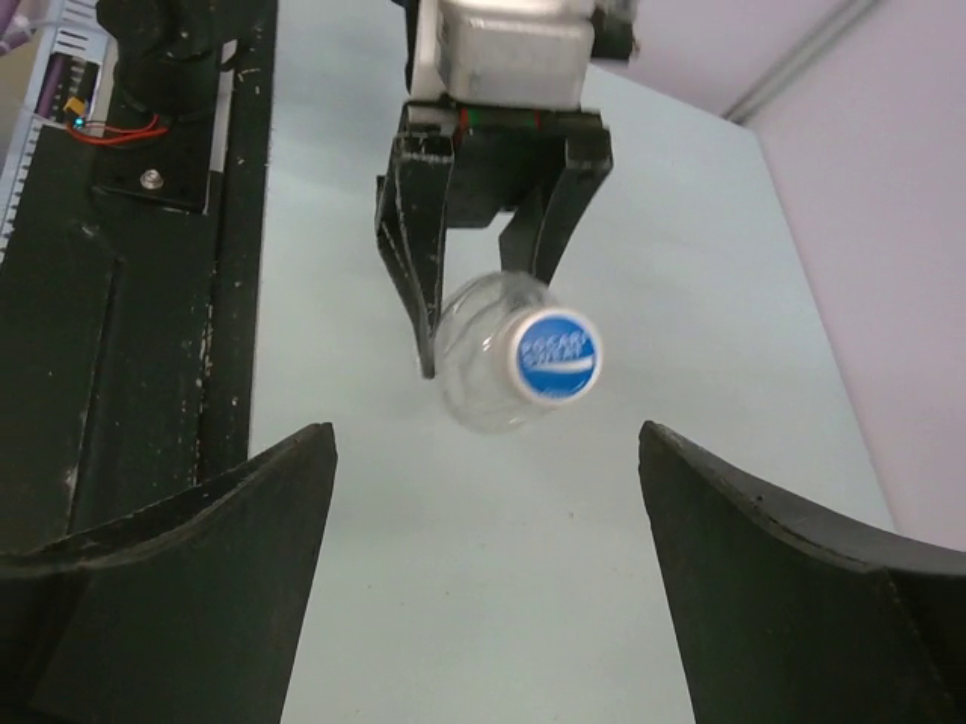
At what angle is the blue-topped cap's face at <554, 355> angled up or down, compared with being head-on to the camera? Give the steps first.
Normal (right, down, forward): [0.28, 0.06, -0.96]
Result: Down by 3 deg
